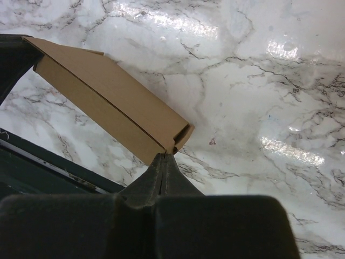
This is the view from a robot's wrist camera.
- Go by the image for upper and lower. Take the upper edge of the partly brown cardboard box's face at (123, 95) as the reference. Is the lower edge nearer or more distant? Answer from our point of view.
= nearer
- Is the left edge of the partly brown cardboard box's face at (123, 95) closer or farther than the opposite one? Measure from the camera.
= closer
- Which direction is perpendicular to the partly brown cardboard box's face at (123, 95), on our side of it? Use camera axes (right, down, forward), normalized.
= x=0.58, y=-0.74, z=-0.35
